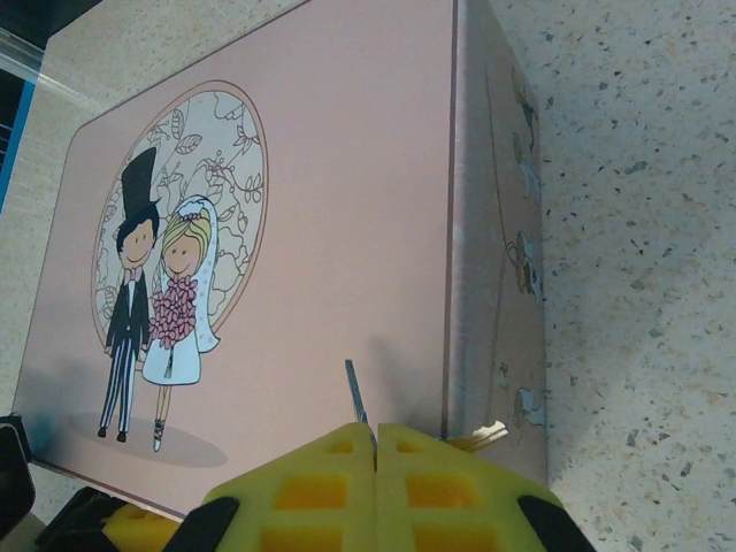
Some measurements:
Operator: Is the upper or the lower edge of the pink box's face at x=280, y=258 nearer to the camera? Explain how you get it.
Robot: Normal (right, down, forward): (-0.56, -0.19, -0.80)
Result: lower
